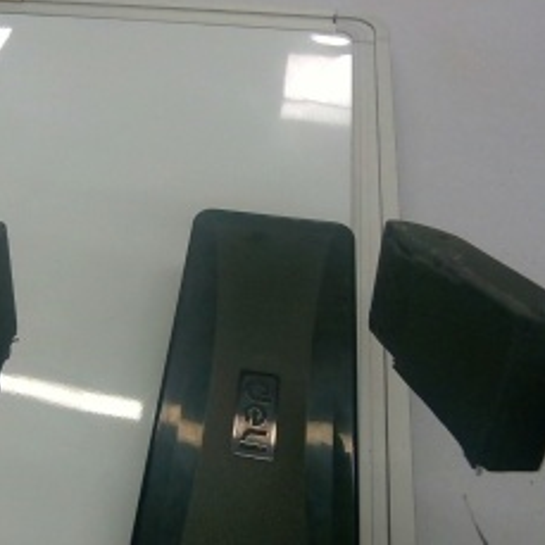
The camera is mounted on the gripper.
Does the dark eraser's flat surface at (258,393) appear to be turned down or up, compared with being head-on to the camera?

Up

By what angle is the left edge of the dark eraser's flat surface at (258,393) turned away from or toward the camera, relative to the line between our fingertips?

Away from the camera by 4 degrees

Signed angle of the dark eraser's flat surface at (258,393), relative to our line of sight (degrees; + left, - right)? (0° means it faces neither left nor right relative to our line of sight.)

-7

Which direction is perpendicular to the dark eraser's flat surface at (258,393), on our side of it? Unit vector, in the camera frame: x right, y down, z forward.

(0.12, -0.54, -0.83)

